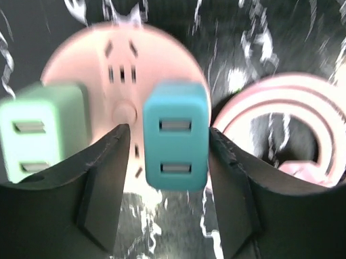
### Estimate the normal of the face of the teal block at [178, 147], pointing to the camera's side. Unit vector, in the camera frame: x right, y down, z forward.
(-0.06, 0.39, -0.92)

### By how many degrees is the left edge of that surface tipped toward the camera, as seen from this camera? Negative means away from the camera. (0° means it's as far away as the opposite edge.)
-2

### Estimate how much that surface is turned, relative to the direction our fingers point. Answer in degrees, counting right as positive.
-4

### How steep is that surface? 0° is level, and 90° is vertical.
5°

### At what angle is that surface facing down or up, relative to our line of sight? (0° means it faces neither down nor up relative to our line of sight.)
26° down

